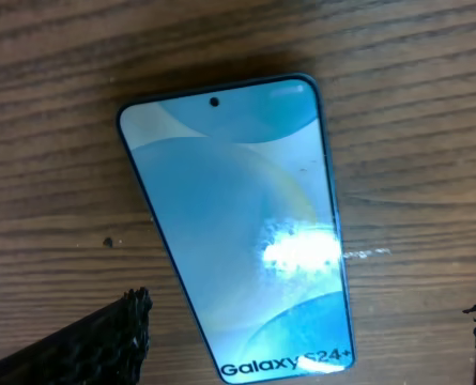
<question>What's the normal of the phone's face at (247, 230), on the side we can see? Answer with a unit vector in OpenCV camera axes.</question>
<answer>[-0.12, 0.46, -0.88]</answer>
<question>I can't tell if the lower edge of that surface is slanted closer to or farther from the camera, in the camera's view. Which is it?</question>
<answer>farther from the camera</answer>
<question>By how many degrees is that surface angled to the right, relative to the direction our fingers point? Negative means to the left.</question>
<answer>5</answer>
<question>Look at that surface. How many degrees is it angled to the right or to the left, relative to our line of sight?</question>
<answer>to the left by 6 deg</answer>
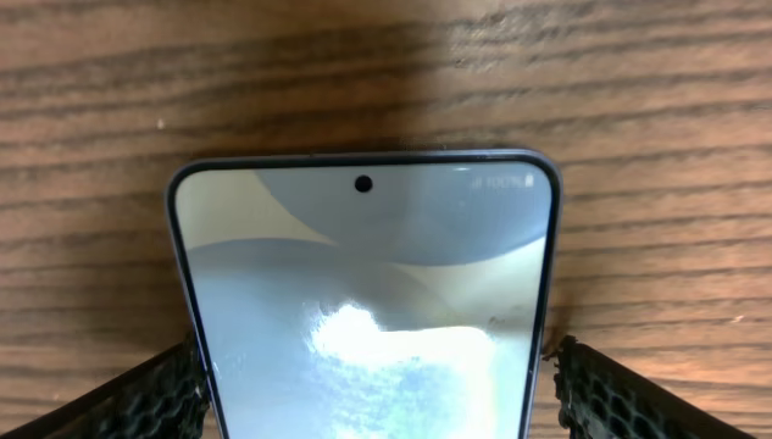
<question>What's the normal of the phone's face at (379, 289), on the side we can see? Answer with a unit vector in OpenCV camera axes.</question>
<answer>[0.00, 0.33, -0.94]</answer>
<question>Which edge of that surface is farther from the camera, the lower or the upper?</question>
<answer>the lower edge</answer>
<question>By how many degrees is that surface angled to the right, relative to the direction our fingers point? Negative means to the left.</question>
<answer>0</answer>
